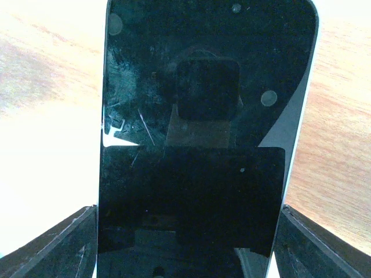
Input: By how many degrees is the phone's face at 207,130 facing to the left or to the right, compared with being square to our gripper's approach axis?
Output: Left by 3°
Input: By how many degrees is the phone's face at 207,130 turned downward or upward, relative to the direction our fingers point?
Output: Up by 14°
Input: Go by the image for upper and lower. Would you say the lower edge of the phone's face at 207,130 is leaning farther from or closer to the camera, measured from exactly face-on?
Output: Farther
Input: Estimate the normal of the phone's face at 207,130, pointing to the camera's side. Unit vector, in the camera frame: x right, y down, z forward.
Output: [-0.06, 0.21, -0.98]
